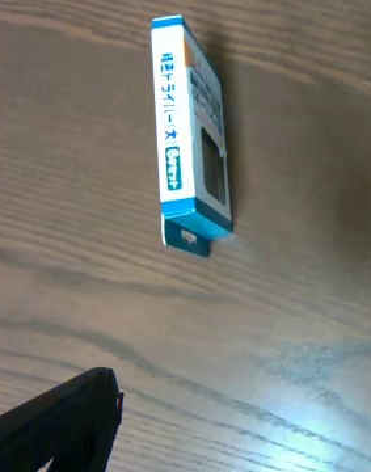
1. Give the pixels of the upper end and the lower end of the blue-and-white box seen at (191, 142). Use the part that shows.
(181, 16) and (201, 255)
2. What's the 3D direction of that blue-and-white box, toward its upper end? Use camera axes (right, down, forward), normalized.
[-0.08, -0.99, 0.13]
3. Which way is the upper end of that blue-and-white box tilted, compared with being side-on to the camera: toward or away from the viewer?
away from the viewer
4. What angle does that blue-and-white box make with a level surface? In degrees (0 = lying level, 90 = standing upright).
5°
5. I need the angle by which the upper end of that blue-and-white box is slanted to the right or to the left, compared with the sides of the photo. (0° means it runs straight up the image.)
5° to the left
